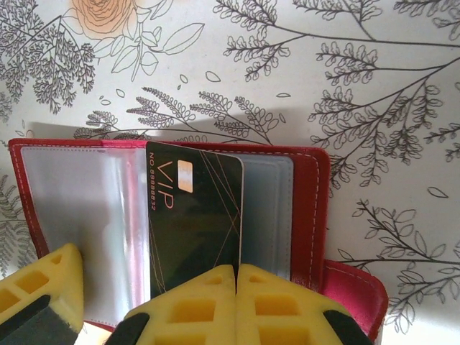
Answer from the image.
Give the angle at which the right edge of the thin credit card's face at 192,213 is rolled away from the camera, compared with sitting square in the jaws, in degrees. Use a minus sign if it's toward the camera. -27
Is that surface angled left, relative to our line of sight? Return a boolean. true
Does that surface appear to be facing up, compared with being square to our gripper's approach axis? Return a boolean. true
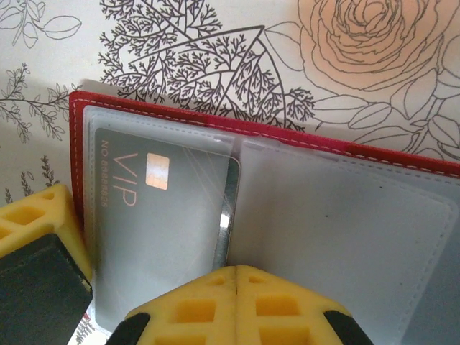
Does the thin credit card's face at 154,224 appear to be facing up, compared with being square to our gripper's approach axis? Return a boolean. true
